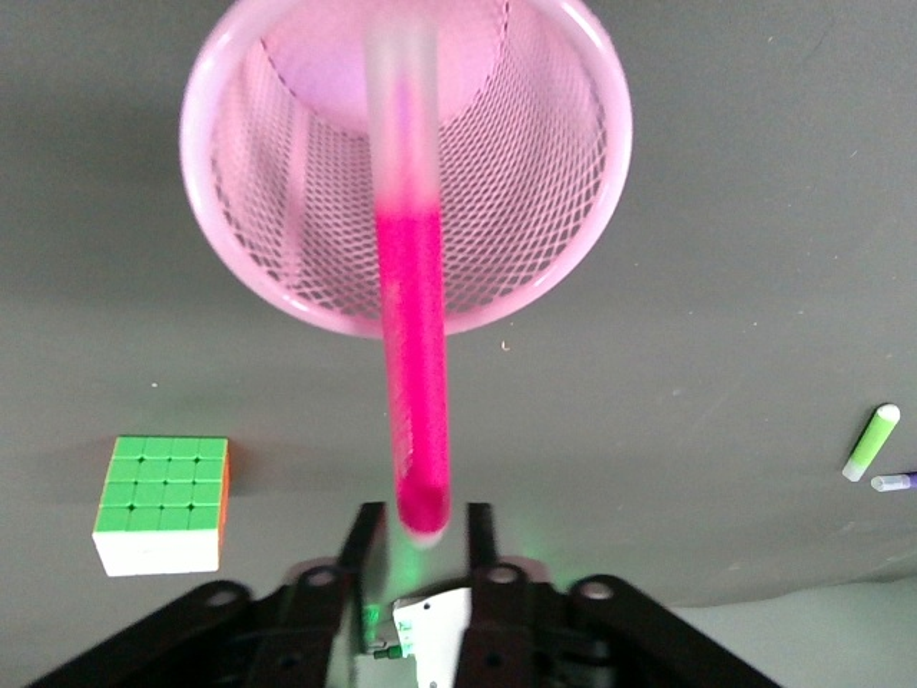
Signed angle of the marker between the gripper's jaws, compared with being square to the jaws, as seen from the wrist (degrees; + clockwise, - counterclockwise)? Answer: 0
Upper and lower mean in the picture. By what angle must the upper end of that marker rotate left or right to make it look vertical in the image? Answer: Turn it 3 deg right.
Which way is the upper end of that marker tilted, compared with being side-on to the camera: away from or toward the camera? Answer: Toward.
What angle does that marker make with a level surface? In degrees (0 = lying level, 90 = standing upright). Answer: 24 deg.
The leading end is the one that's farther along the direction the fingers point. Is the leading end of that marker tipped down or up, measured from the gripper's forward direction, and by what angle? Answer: 69 deg down.
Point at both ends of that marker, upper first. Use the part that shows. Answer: column 399, row 16 and column 427, row 545
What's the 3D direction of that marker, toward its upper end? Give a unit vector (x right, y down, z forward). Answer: [-0.02, -0.90, -0.43]
